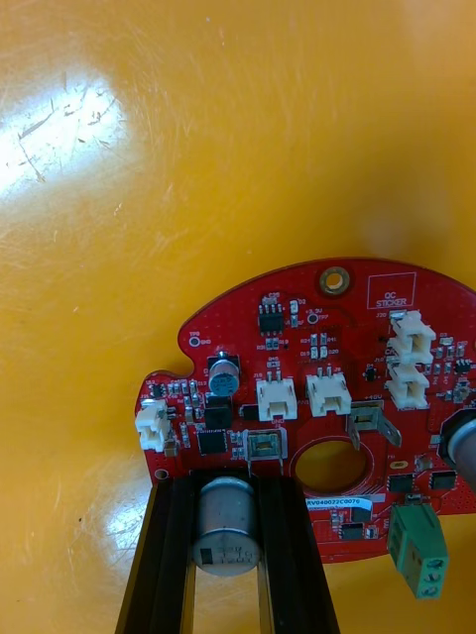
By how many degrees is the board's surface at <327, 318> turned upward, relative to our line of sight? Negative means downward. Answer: -19
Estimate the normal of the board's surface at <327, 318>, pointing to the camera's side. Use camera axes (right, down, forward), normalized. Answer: (0.05, 0.31, -0.95)
